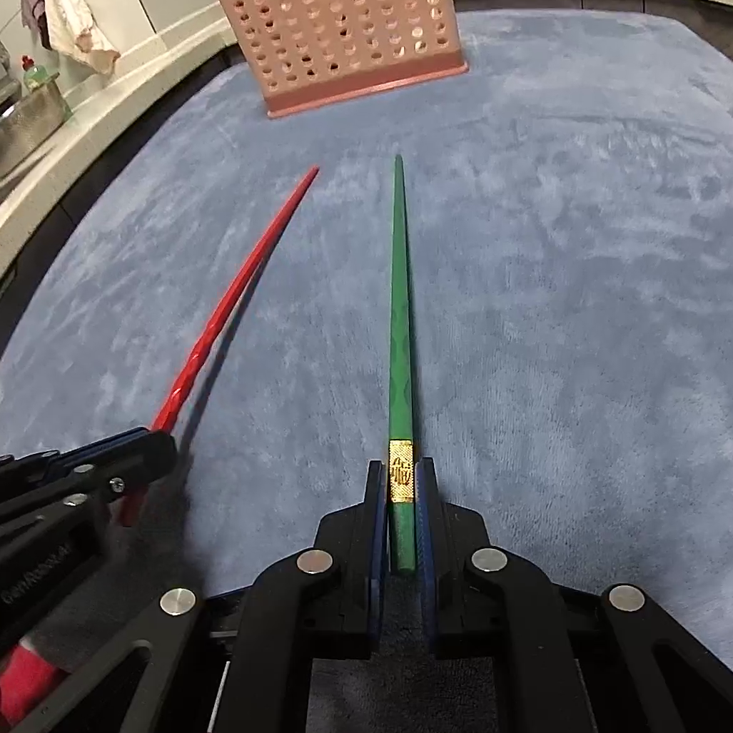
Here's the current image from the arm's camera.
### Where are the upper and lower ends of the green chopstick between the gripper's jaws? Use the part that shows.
(398, 155) and (403, 573)

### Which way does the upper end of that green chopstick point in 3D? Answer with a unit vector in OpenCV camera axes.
[0.04, -0.77, 0.64]

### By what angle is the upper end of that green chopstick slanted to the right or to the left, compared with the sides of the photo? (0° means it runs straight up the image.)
1 deg left

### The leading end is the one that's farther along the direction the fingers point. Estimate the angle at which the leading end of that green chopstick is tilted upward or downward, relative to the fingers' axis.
35 deg up

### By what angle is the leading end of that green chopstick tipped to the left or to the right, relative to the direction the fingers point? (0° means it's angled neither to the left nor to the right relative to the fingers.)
1 deg left

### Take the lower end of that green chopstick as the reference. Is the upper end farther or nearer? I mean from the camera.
Farther

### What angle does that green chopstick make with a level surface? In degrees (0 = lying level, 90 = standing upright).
7 deg

